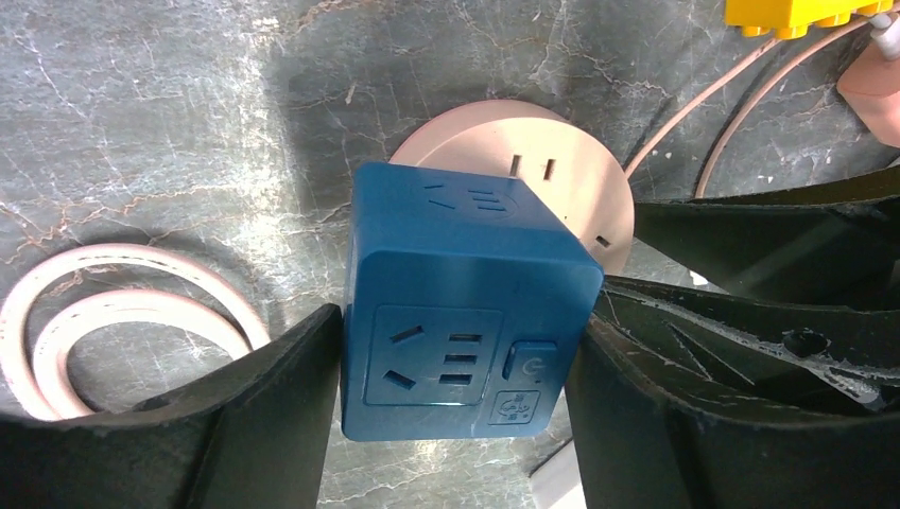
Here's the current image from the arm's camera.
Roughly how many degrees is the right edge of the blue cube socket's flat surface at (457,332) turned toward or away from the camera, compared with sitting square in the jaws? Away from the camera by 10°
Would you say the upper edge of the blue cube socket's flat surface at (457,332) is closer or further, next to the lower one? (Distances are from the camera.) Closer
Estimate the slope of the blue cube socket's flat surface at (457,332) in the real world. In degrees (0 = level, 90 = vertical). 2°
